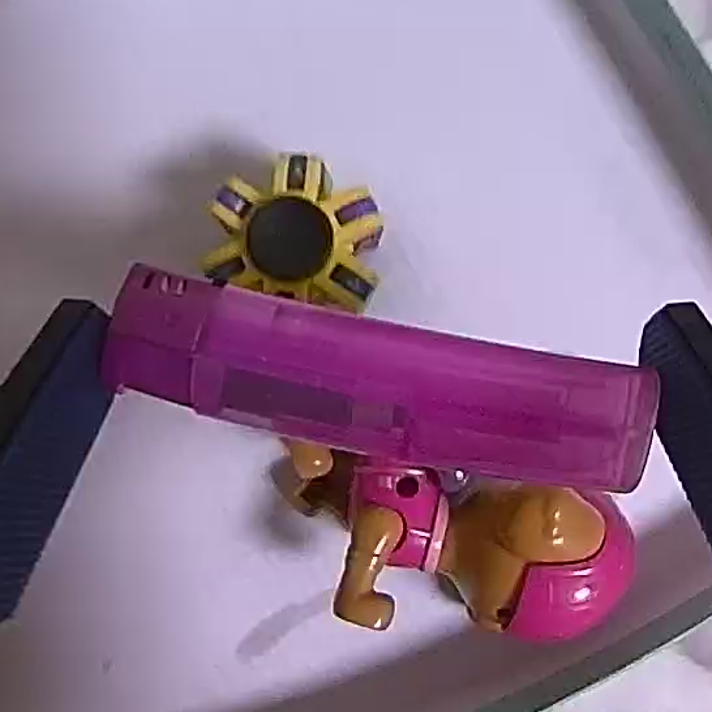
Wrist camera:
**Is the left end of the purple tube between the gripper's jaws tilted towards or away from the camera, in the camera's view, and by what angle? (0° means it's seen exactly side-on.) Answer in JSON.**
{"direction": "away", "degrees": 2}

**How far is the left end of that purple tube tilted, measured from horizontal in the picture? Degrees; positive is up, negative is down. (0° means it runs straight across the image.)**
12

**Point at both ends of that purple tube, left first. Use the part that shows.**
(x=108, y=321) and (x=652, y=437)

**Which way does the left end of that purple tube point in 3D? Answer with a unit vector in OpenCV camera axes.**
x=-0.97, y=-0.22, z=0.07

